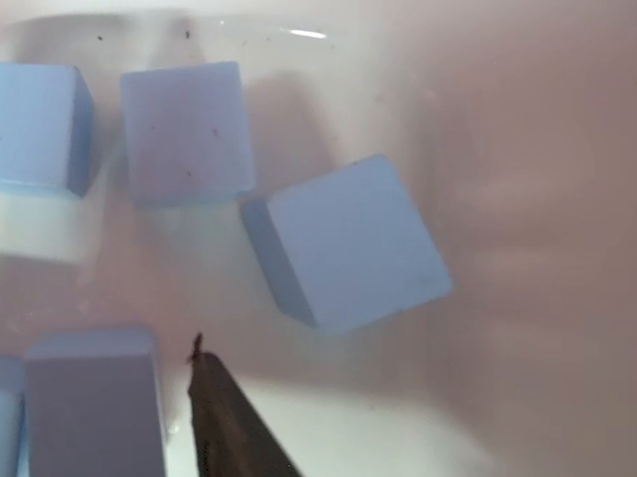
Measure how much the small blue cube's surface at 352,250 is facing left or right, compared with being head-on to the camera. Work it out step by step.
Normal (right, down, forward): x=0.32, y=-0.02, z=-0.95
Result: Right by 22 deg

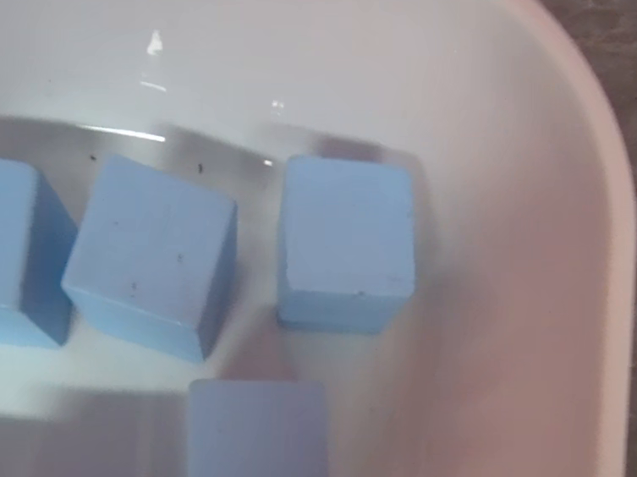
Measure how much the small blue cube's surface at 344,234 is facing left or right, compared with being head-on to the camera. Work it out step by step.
Normal (right, down, forward): x=0.16, y=-0.41, z=-0.90
Result: Right by 13 deg

